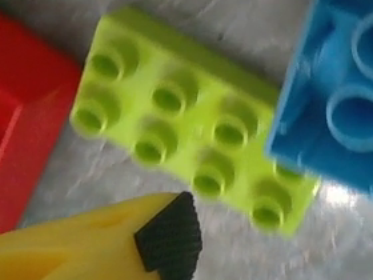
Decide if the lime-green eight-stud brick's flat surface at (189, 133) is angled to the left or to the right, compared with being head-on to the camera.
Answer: left
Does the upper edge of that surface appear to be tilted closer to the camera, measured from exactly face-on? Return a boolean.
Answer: true
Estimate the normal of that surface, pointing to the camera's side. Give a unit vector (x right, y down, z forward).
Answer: x=-0.49, y=0.46, z=-0.74
